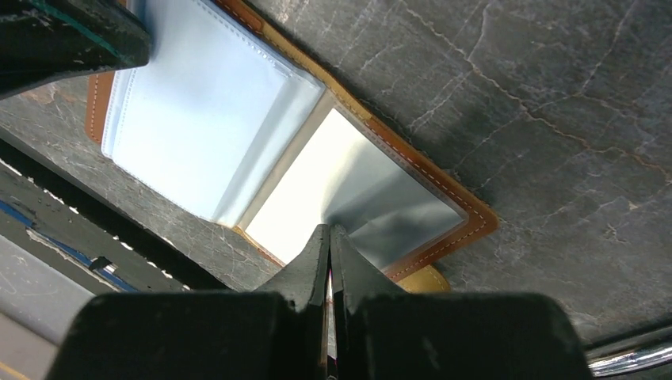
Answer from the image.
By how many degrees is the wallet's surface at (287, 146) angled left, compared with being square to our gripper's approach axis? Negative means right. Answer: 18
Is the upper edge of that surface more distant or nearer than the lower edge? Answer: nearer
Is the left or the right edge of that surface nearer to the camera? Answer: right
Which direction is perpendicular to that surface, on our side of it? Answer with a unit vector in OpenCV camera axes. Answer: x=-0.31, y=0.57, z=-0.76
